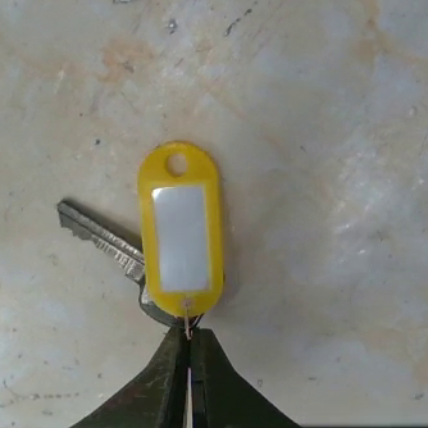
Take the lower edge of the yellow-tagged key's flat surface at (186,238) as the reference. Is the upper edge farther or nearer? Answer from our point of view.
Nearer.
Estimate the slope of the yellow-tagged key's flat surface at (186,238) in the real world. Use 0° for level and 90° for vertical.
9 degrees.
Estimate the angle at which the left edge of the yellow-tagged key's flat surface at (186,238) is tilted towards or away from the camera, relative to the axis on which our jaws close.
2 degrees away.
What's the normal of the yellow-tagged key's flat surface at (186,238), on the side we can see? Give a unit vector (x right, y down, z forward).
[0.00, 0.21, -0.98]
